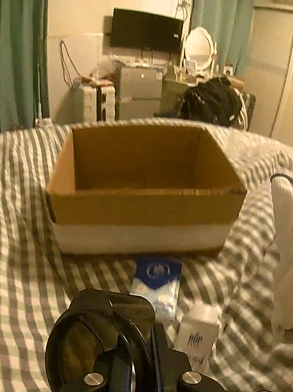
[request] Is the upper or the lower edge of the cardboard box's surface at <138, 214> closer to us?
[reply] The upper edge
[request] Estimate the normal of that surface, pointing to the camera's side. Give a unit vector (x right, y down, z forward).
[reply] [0.11, 0.58, -0.81]
